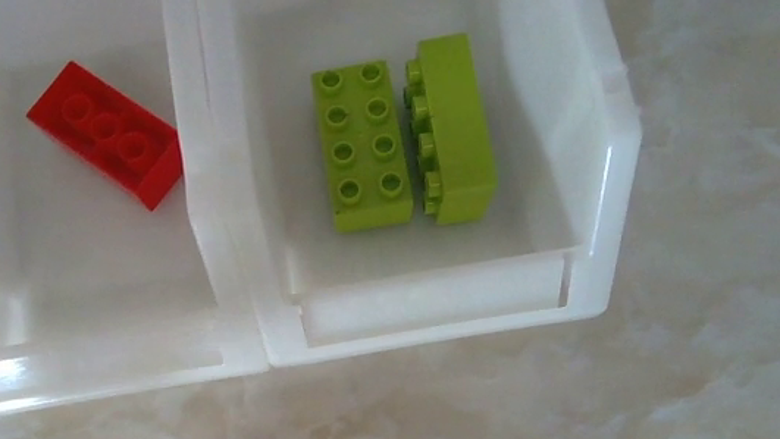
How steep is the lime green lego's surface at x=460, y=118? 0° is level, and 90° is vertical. 1°
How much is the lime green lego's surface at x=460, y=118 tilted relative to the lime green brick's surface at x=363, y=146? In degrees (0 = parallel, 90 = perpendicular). 4°
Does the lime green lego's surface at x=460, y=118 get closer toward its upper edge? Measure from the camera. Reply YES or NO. NO
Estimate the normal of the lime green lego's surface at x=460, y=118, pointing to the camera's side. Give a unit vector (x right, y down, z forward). (0.01, -0.39, -0.92)
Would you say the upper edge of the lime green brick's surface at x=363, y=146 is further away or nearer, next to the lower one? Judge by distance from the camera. further away
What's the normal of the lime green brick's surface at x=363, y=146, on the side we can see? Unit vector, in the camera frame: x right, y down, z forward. (0.08, -0.38, -0.92)
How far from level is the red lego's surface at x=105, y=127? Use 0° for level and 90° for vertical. 7°
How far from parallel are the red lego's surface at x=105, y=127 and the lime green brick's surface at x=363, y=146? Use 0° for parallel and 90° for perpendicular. 9°
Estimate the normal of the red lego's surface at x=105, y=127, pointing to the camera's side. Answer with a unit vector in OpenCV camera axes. (0.00, -0.27, -0.96)
